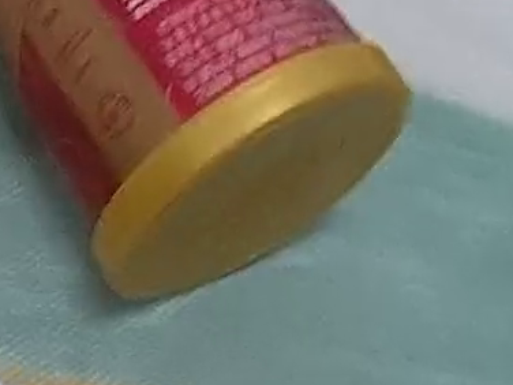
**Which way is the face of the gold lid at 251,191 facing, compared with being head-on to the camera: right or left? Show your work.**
Normal (right, down, forward): x=0.52, y=0.79, z=-0.33
Result: right

